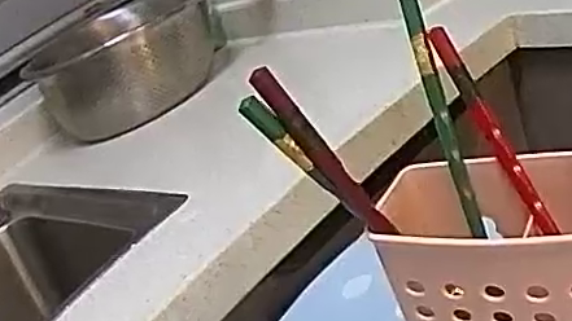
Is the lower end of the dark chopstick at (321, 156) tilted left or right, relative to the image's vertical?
Right
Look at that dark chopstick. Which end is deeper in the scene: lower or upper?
The lower end
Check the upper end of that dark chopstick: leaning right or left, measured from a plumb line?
Left
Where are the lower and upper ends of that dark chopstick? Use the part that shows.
(390, 241) and (256, 69)
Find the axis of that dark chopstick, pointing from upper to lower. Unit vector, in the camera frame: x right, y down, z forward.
(0.62, 0.74, 0.26)
